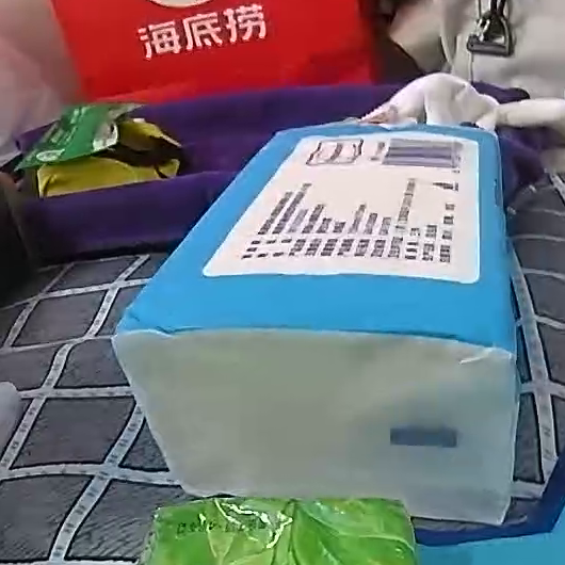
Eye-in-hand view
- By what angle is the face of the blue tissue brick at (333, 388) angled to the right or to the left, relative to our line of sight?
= 13 deg left
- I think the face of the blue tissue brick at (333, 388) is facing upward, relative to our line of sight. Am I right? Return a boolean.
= false
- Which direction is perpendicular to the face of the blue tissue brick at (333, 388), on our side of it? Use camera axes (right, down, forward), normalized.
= x=-0.24, y=0.47, z=-0.85
